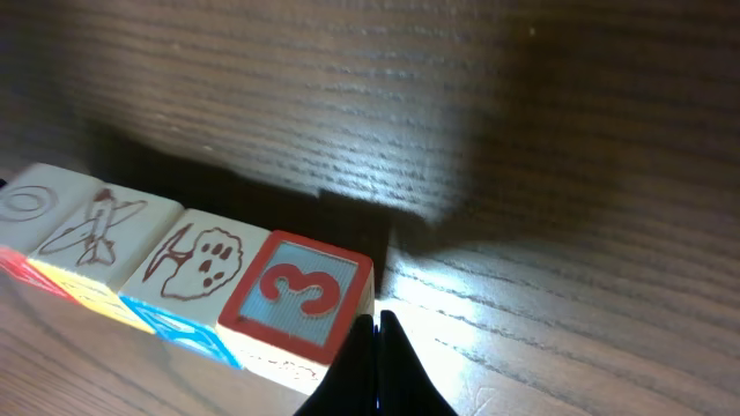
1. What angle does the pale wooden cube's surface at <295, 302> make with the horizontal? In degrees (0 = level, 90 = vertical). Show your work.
Normal (right, down, forward): x=-0.02, y=-0.63, z=-0.78
Up: x=-0.30, y=0.33, z=-0.90
Result: 60°
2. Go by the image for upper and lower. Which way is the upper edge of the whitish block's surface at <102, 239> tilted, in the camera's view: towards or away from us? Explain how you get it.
Normal (right, down, forward): x=-0.06, y=-0.58, z=-0.81
Result: Away
